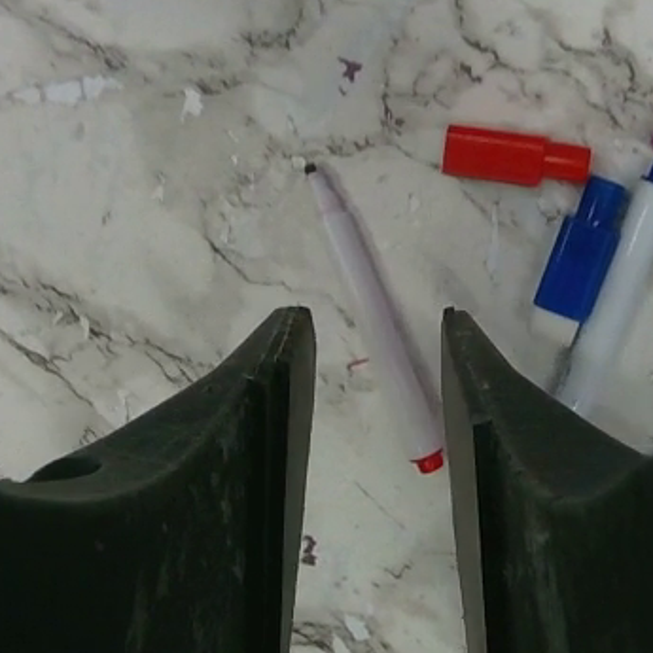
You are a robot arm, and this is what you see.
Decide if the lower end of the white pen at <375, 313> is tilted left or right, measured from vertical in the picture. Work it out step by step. Ends: lower <438, 469>; upper <315, 162>
Result: Right
